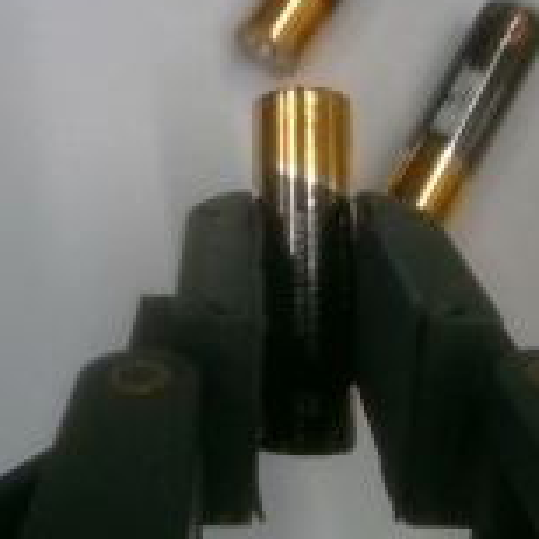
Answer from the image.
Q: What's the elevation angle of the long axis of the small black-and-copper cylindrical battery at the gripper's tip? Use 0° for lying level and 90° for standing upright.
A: 5 degrees
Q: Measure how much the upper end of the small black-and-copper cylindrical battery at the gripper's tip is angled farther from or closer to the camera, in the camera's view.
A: farther by 4 degrees
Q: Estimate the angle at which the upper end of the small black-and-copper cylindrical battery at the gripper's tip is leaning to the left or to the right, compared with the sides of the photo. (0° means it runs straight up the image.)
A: left by 2 degrees
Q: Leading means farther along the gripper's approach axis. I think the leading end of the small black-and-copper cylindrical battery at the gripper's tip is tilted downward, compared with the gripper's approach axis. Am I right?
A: nope
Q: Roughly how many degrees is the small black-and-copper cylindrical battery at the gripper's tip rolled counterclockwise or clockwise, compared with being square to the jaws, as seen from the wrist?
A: CCW by 2 degrees
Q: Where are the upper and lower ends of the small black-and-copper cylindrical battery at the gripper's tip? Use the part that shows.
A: (298, 88) and (311, 453)
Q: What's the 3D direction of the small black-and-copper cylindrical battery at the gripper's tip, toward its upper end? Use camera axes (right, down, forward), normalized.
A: (-0.03, -1.00, 0.07)
